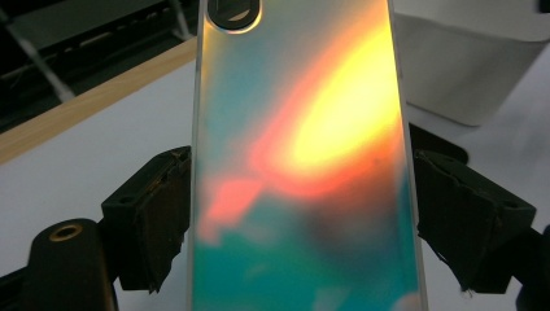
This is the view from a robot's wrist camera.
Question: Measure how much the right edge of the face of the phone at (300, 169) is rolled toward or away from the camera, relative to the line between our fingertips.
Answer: 0°

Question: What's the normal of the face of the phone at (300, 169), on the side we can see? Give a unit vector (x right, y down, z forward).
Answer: [0.00, -0.12, -0.99]

